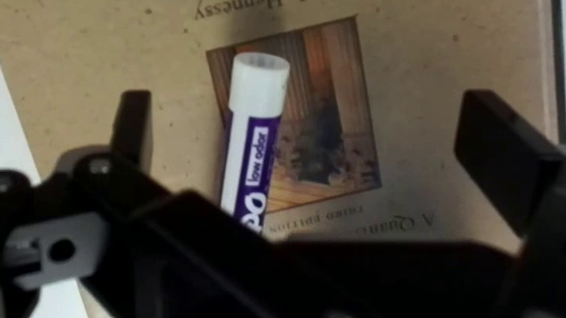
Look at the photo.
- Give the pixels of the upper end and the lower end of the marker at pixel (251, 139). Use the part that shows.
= (260, 53) and (240, 229)
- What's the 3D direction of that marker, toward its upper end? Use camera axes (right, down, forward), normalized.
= (0.13, -0.88, -0.46)
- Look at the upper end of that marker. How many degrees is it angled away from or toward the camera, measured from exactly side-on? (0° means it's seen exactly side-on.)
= 27° toward
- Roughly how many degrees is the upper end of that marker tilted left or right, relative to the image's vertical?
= 7° right
